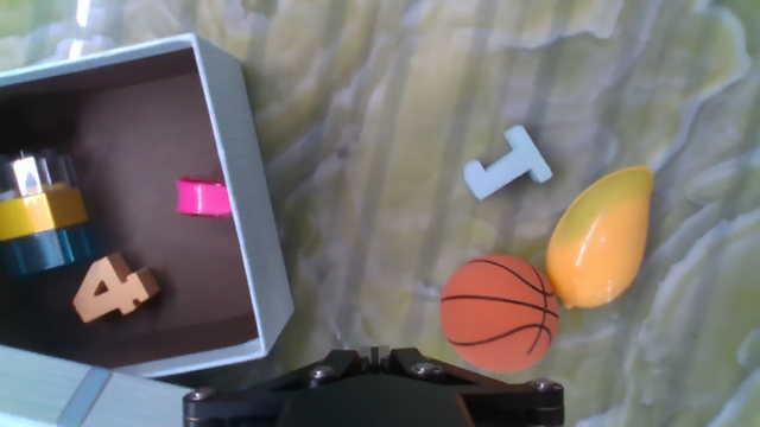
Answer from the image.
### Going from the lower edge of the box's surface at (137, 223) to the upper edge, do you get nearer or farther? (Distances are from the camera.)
nearer

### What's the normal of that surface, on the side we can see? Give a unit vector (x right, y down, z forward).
[0.00, 0.13, -0.99]

